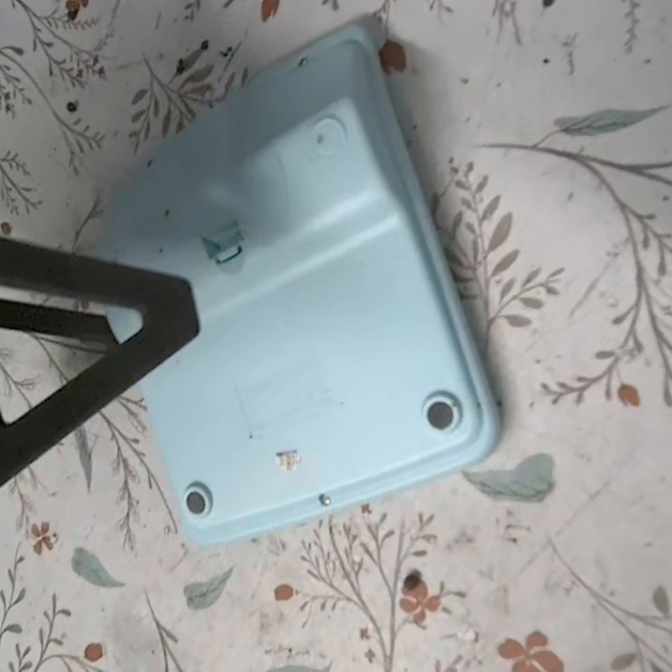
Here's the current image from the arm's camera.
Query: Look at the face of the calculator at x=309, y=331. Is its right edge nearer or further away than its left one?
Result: Nearer.
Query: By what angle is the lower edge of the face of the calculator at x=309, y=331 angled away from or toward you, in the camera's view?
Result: Away from me by 4 degrees.
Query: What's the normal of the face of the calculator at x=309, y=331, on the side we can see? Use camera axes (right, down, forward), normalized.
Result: [-0.37, 0.07, -0.93]
